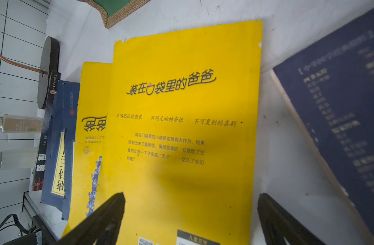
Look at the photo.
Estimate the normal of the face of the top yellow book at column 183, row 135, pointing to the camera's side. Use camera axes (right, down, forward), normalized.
(-0.37, -0.08, -0.93)

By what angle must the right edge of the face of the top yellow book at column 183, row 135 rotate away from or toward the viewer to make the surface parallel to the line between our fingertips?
turn it 20° away from the viewer

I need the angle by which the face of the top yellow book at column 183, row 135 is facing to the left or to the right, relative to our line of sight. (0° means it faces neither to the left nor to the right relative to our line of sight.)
23° left

